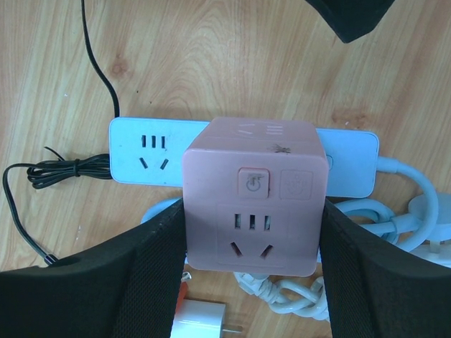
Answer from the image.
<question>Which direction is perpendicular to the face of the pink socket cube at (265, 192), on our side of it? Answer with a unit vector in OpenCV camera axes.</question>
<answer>(-0.18, 0.20, -0.96)</answer>
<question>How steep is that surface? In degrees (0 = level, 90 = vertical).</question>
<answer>2 deg</answer>
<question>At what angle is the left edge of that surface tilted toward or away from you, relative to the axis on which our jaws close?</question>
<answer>Away by 3 deg</answer>
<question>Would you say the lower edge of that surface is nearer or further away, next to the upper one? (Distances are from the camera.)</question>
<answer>Further away</answer>
